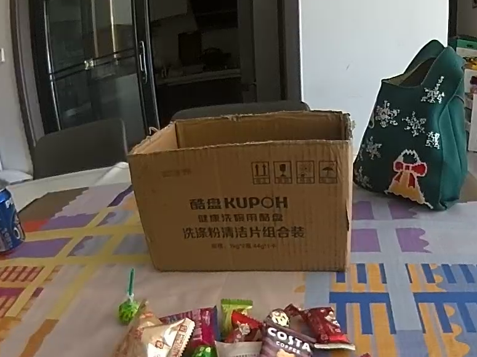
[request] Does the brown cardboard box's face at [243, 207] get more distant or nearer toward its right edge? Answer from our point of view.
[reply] nearer
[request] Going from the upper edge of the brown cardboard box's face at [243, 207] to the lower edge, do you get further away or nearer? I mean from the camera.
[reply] further away
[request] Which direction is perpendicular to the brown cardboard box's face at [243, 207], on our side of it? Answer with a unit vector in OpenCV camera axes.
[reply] [-0.23, 0.38, -0.90]
